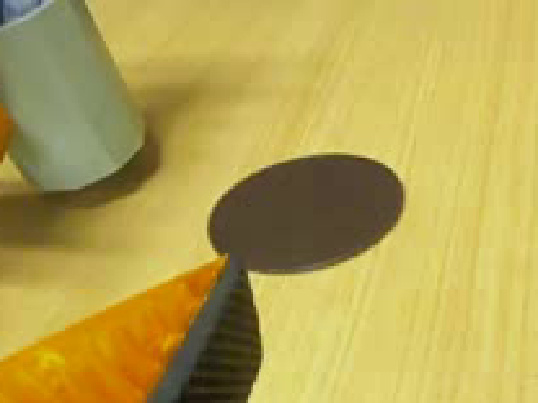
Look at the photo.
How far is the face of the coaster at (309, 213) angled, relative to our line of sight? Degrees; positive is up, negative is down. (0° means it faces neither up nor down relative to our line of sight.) 50
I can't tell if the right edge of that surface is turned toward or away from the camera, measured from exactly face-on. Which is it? Toward
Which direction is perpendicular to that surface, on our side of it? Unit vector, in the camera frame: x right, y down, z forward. [-0.31, -0.74, -0.59]
